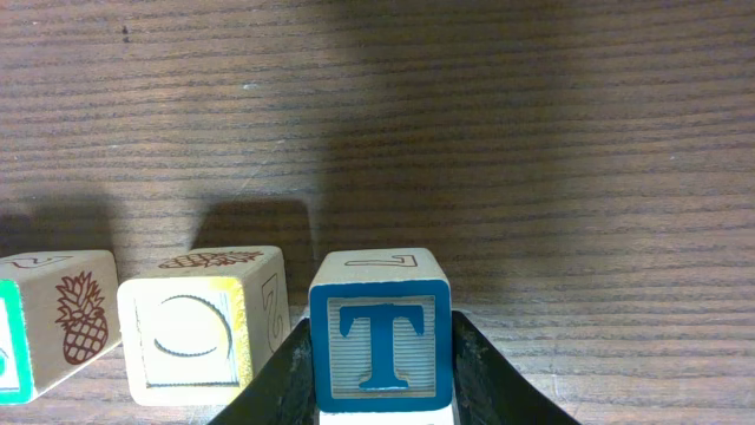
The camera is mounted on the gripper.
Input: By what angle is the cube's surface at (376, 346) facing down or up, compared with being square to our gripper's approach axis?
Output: up by 20°
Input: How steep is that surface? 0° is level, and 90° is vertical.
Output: 4°
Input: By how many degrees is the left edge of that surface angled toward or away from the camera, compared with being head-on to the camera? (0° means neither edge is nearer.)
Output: 0°
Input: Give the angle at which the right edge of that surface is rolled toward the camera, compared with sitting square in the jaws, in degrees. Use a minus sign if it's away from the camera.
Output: 0
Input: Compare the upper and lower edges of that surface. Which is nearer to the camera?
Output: upper
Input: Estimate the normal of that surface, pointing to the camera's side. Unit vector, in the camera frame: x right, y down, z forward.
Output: x=0.00, y=0.08, z=-1.00
